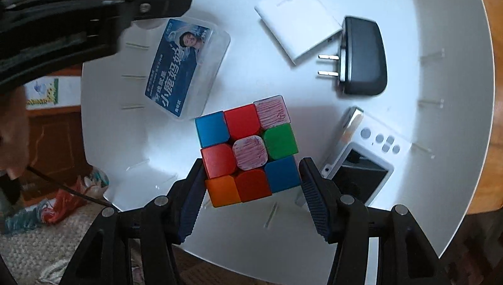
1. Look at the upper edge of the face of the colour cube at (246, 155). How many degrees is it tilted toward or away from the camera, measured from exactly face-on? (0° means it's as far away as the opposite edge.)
toward by 6 degrees
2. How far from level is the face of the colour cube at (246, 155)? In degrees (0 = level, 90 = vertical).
21 degrees
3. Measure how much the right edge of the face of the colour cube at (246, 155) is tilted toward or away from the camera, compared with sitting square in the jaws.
toward by 1 degree
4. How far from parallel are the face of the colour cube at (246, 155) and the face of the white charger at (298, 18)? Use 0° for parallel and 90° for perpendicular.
23 degrees
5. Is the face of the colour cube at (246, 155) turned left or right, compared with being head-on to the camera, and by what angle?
left by 4 degrees
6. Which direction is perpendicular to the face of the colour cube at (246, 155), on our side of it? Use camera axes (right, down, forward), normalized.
[-0.04, 0.04, -1.00]
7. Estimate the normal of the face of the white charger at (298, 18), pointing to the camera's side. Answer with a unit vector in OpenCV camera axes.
[-0.36, 0.24, -0.90]
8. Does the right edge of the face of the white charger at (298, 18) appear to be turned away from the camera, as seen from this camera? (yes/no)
no
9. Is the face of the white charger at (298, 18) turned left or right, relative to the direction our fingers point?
left
